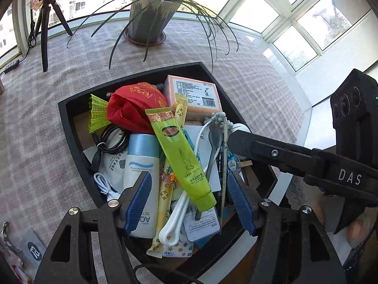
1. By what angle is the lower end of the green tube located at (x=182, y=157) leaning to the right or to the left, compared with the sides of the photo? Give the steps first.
Ends: lower (x=209, y=209); upper (x=156, y=104)
Result: To the right by 27 degrees.
